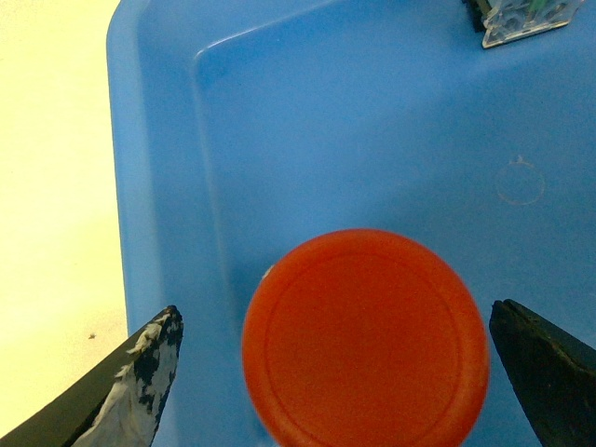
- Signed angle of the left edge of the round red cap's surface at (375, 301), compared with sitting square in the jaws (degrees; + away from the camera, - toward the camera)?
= 6
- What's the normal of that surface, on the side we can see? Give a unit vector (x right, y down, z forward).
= (-0.14, -0.21, -0.97)
